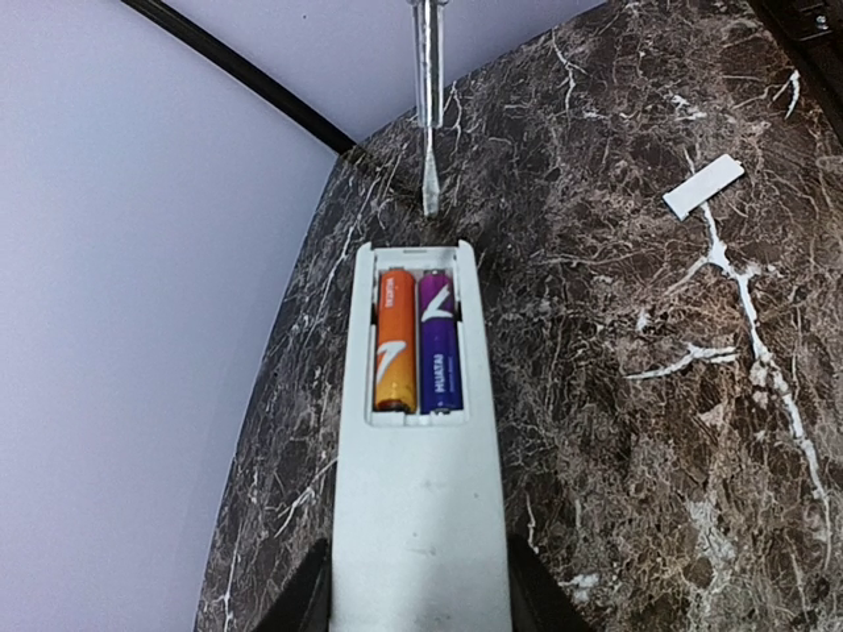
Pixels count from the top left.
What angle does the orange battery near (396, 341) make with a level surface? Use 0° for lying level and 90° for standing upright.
2 degrees

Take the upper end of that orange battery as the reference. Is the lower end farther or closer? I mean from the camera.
closer

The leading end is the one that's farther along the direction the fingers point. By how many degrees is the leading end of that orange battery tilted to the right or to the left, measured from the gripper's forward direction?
1 degree left

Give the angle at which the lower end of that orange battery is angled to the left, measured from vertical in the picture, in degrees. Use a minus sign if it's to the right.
0

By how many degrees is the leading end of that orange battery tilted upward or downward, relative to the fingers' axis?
26 degrees up

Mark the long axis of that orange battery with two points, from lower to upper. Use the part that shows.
(396, 412) and (396, 270)

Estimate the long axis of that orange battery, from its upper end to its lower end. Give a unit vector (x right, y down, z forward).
(0.03, 0.76, -0.65)

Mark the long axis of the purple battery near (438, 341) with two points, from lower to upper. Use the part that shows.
(442, 411) and (434, 271)

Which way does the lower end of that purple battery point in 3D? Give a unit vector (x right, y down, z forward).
(0.02, 0.77, -0.64)

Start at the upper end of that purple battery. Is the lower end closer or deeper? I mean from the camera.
closer

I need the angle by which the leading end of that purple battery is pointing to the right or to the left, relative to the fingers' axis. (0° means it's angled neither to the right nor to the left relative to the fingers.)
0 degrees

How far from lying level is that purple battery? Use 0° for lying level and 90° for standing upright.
2 degrees

